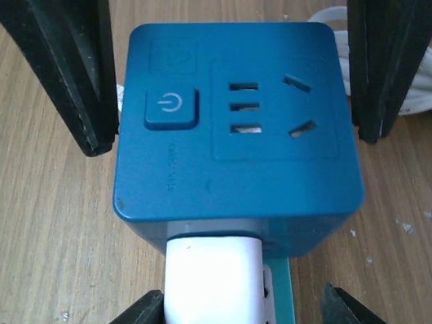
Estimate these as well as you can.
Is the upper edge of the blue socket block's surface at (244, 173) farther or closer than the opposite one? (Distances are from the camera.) Farther.
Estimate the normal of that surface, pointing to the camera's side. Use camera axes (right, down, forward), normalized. (-0.06, -0.44, -0.90)
